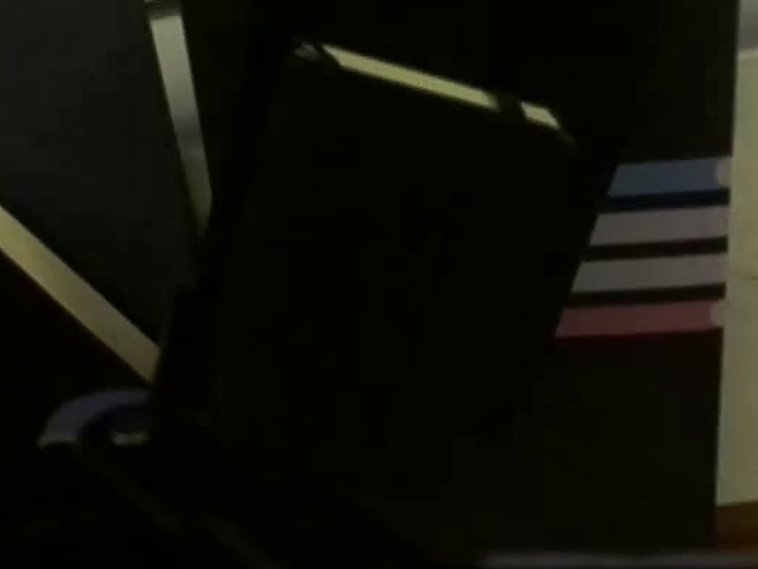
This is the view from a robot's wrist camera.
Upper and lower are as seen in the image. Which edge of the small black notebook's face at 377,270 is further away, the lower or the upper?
lower
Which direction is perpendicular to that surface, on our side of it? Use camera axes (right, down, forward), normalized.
x=0.00, y=0.44, z=-0.90
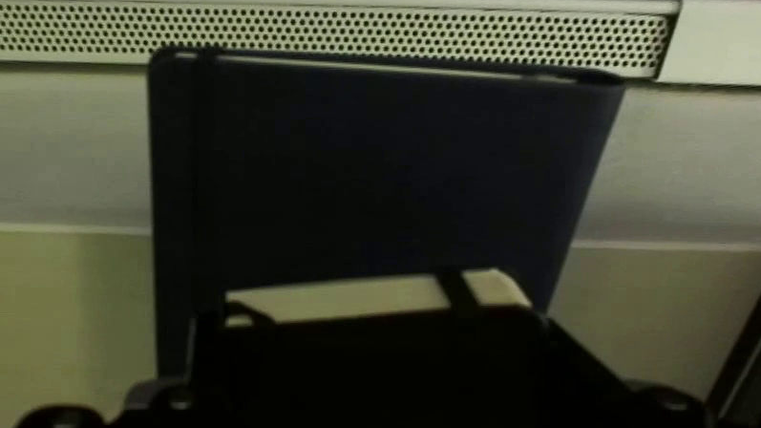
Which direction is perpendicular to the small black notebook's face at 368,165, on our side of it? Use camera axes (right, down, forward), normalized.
x=0.10, y=0.43, z=-0.90
